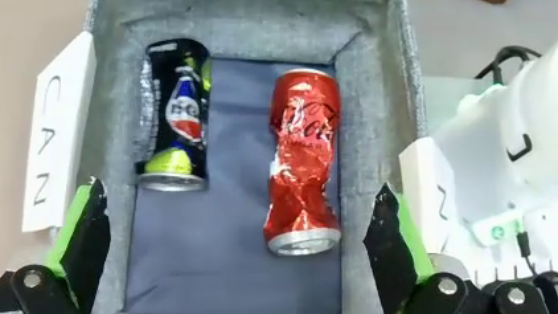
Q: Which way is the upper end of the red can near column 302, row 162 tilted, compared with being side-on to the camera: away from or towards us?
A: Away from us
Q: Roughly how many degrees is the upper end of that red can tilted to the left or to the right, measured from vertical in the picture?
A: To the right by 3°
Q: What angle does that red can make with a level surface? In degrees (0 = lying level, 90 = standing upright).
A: 0°
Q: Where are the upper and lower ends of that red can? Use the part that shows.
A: column 305, row 69 and column 297, row 255
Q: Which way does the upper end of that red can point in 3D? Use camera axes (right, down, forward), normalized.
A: [0.06, -0.95, 0.31]
